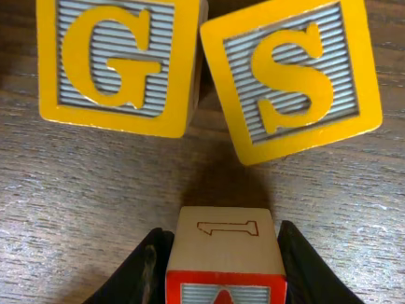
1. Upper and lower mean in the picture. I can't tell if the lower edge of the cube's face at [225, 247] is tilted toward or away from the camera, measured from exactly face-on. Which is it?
toward
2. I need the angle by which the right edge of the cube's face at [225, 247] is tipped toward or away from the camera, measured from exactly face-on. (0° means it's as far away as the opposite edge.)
3 degrees away
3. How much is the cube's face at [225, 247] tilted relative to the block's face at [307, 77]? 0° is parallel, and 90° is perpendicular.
88 degrees
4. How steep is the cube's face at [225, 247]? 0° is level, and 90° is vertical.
88 degrees
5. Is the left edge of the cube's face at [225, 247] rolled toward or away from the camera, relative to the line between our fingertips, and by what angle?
0 degrees
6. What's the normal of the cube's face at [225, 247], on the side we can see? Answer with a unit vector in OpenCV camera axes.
x=0.00, y=-0.92, z=-0.38
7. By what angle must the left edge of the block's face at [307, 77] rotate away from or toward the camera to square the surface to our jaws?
turn it 3 degrees toward the camera
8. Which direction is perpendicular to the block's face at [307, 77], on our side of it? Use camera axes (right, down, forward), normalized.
x=-0.09, y=0.35, z=-0.93
